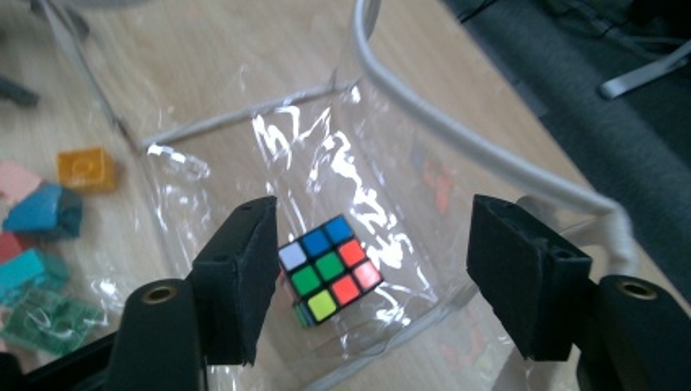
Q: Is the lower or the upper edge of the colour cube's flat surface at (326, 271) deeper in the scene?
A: the upper edge
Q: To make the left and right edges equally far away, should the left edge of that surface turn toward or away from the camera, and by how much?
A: turn it 8 degrees away from the camera
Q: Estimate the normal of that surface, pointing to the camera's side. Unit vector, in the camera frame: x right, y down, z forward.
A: (0.18, -0.37, -0.91)
